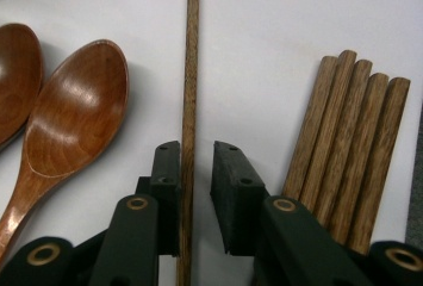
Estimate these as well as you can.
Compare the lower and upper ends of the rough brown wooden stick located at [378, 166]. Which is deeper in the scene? upper
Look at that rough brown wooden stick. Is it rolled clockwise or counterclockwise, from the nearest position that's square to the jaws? CW
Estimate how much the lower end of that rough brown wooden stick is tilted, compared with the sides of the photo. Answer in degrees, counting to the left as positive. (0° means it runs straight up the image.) 15
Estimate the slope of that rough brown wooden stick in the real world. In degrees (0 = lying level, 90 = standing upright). 3 deg
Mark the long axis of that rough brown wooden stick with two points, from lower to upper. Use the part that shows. [356, 250] and [401, 78]
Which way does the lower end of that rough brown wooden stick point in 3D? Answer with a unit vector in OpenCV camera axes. (-0.39, 0.87, -0.31)
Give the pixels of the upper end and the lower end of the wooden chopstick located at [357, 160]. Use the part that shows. [380, 74] and [334, 241]
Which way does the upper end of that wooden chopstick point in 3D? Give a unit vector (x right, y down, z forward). (0.37, -0.88, 0.29)
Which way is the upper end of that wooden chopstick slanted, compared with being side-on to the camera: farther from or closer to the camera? farther
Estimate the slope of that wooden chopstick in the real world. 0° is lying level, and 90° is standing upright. 4 deg
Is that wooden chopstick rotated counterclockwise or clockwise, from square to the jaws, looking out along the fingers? CW
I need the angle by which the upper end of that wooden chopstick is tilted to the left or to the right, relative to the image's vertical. 15 deg right
